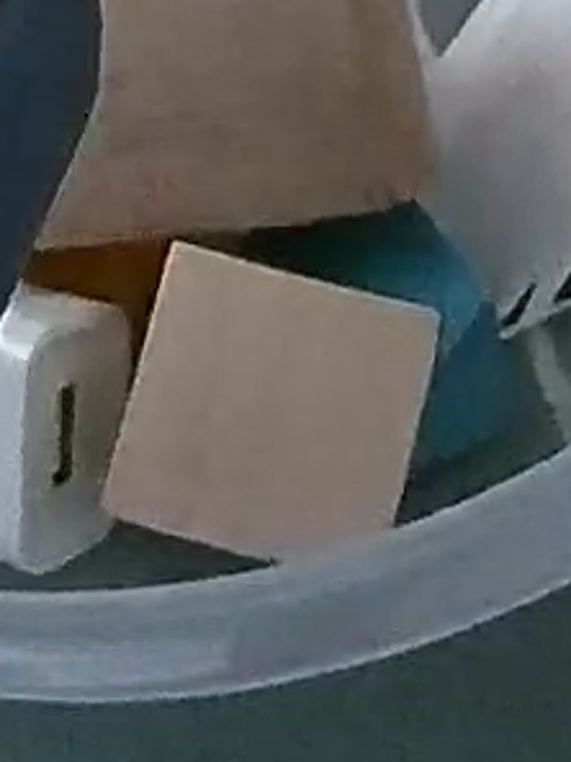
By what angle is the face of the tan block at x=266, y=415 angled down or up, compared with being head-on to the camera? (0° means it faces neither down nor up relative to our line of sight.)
Down by 6 degrees.
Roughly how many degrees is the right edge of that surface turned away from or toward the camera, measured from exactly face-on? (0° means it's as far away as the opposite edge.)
Toward by 17 degrees.
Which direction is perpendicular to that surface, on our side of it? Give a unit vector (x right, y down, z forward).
x=-0.27, y=0.07, z=-0.96
